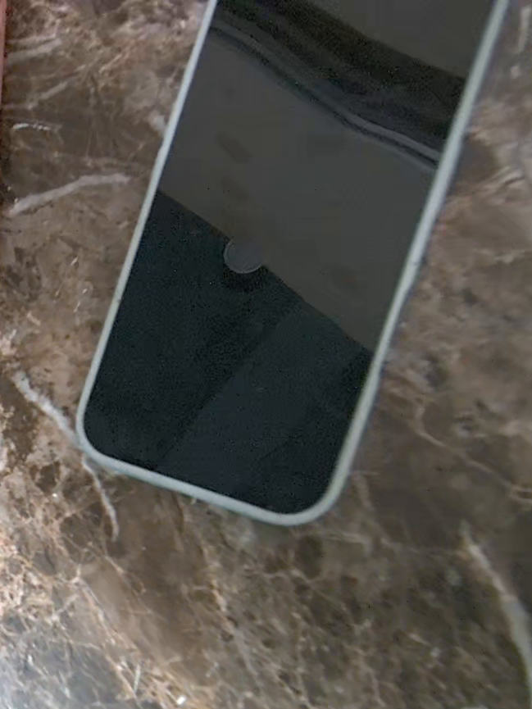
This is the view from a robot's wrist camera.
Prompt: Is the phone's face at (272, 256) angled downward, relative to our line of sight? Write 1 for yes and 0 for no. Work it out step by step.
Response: Normal (right, down, forward): [0.09, -0.29, -0.95]
Result: 0

